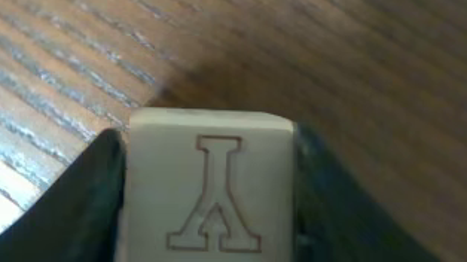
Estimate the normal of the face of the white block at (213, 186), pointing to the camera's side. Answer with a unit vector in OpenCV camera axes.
x=0.12, y=0.08, z=-0.99
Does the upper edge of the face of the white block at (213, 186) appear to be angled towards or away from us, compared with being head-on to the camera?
towards
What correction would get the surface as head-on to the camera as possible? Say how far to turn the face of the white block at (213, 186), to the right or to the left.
turn it 4 degrees left
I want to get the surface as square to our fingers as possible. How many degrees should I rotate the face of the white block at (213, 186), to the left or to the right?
turn it 3 degrees left
